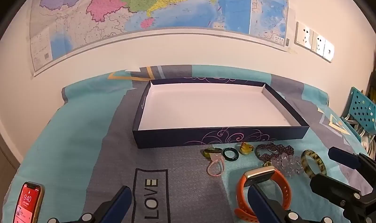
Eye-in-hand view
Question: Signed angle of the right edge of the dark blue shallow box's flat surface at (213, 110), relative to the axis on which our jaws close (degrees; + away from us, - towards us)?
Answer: 1

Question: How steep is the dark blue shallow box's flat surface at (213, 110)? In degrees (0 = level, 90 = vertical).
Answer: 1°

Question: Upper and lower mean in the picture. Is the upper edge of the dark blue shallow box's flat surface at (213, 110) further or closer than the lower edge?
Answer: further

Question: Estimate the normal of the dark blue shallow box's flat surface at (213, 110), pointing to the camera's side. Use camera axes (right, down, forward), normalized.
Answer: [0.02, -0.83, -0.55]

